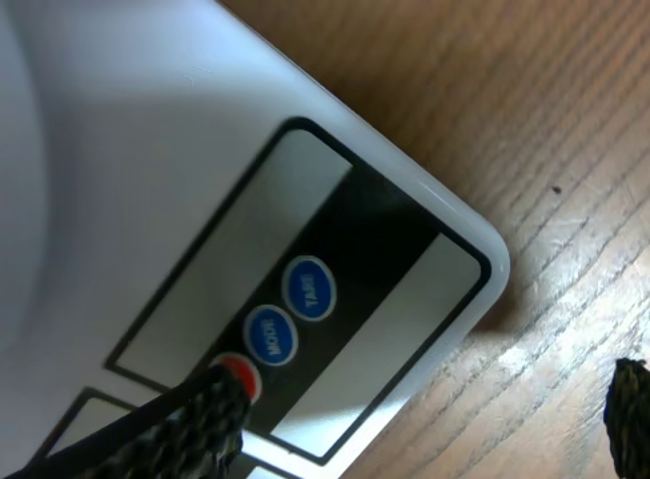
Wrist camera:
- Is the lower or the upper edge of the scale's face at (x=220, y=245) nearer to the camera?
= the upper edge
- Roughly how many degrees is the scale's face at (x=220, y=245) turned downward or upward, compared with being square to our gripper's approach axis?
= 8 degrees upward
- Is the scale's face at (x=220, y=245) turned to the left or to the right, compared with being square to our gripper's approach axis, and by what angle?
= 11 degrees to the right
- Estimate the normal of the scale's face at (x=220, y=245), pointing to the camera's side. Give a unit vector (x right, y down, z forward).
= [-0.04, 0.30, -0.95]
